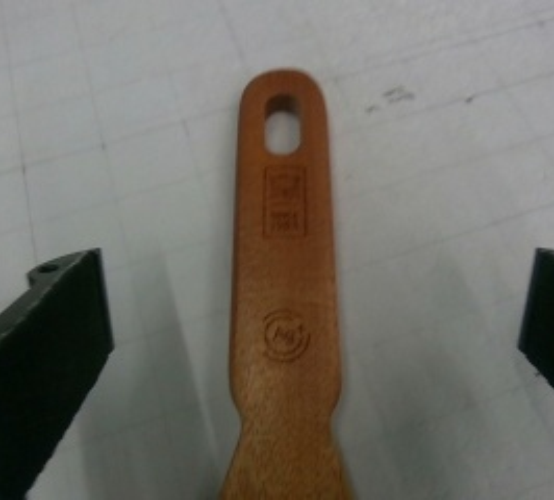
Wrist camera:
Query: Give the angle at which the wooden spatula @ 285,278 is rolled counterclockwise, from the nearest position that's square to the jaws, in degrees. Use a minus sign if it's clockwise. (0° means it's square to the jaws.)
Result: -1
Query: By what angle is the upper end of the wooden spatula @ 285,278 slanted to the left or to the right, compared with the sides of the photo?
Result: 0°
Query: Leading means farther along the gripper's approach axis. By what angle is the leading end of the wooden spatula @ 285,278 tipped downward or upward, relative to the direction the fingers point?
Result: upward by 49°
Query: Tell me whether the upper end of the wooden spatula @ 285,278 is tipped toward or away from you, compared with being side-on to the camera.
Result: away from me
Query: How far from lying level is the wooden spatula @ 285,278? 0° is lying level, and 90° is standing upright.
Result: 2°
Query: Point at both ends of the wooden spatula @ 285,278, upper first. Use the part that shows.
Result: 284,71 and 287,497
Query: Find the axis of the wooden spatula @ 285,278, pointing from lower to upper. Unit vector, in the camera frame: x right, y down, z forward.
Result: (0.00, -0.92, 0.40)
